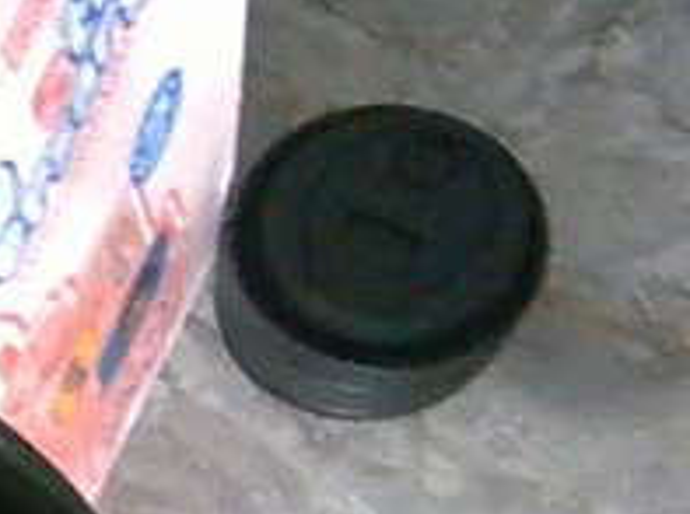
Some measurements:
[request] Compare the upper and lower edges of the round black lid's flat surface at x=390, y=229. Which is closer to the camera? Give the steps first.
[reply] Normal (right, down, forward): (0.17, -0.32, -0.93)
Result: the lower edge
